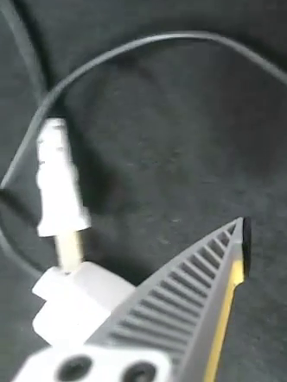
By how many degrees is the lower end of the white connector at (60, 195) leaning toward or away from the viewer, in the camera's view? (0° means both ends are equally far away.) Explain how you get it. Ends: lower (72, 271); upper (47, 118)
Axis, upper to lower (right, down, forward): x=0.15, y=0.99, z=0.04
Result: 1° away from the viewer.
